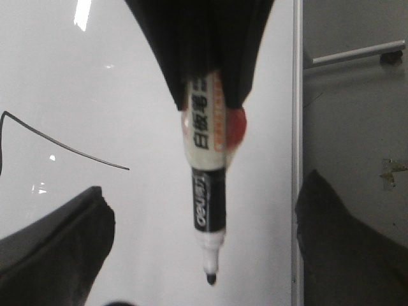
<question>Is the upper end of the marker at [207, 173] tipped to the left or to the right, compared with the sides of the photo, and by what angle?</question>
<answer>to the left by 2°</answer>
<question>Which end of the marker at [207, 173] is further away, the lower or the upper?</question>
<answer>the lower end</answer>
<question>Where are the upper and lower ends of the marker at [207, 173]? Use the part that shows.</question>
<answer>[203, 72] and [212, 284]</answer>
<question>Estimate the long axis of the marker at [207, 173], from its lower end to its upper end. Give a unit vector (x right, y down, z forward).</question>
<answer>(-0.04, -0.92, -0.39)</answer>
